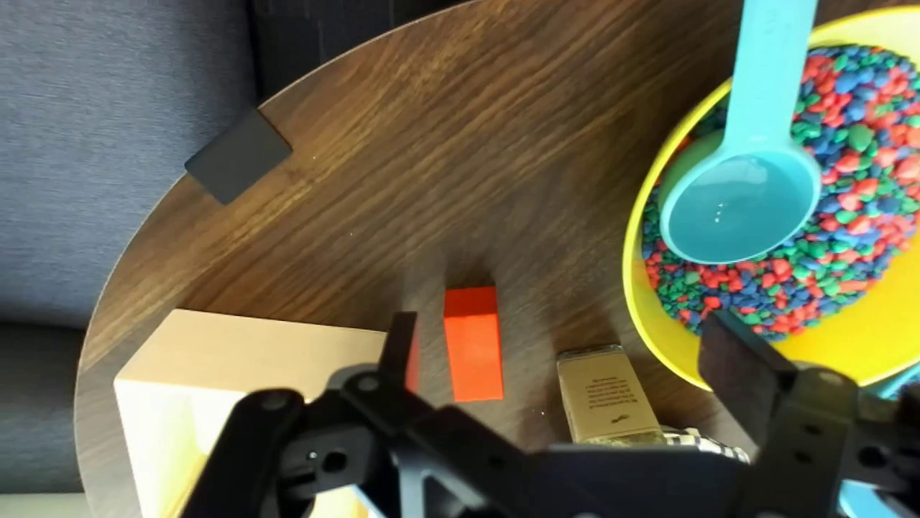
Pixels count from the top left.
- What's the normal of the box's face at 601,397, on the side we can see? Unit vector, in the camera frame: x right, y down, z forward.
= [-0.33, -0.82, -0.47]
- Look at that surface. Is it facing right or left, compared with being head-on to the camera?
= left
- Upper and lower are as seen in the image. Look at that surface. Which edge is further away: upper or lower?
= upper
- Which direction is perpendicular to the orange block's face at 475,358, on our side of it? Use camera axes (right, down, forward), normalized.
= [0.00, 0.44, -0.90]
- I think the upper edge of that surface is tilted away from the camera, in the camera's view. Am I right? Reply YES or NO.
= NO
